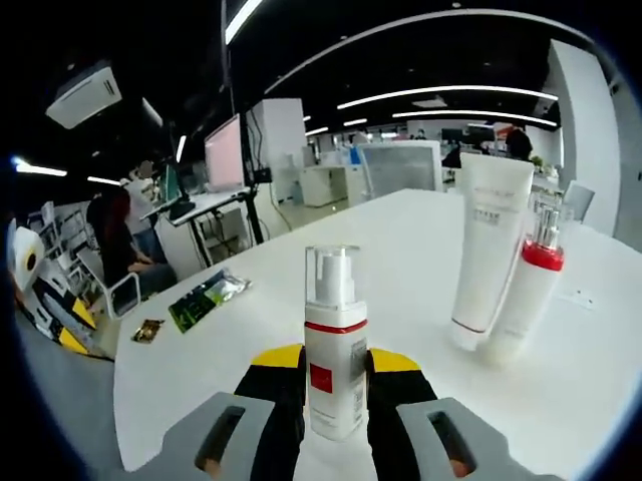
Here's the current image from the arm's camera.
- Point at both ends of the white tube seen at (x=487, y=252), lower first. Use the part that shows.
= (x=462, y=348) and (x=491, y=154)
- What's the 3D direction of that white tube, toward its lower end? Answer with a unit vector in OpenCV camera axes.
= (0.13, 0.94, 0.31)
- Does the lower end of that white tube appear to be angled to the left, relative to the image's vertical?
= Yes
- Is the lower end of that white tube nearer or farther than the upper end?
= Farther
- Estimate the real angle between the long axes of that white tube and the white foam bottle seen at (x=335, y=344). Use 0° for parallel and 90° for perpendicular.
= 25°
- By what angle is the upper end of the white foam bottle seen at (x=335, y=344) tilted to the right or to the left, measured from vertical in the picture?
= 2° left
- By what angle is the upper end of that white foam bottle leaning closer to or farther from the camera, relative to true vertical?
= 29° farther
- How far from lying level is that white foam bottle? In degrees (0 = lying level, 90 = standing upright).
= 60°
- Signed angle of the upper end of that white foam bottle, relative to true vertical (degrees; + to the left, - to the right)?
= -10
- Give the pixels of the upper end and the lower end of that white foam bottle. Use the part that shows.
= (x=332, y=246) and (x=338, y=440)
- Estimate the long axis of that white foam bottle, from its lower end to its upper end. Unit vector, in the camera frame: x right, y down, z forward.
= (-0.03, -0.99, 0.11)
